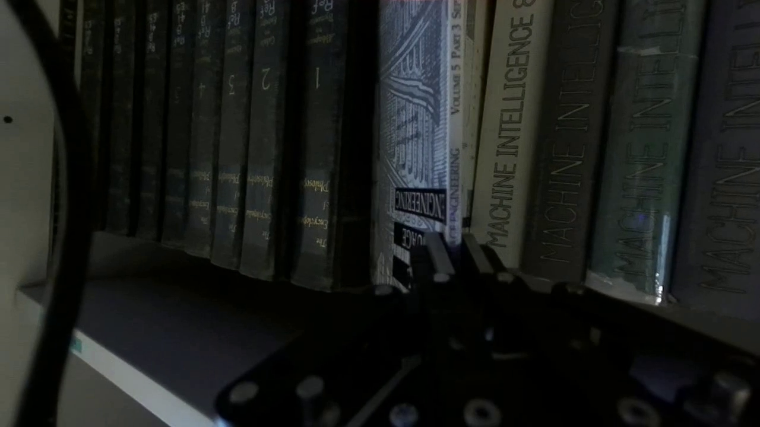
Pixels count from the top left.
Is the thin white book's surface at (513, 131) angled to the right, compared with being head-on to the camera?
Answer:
Nope
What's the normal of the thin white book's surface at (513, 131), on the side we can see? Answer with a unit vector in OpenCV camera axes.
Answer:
(-0.60, -0.01, -0.80)
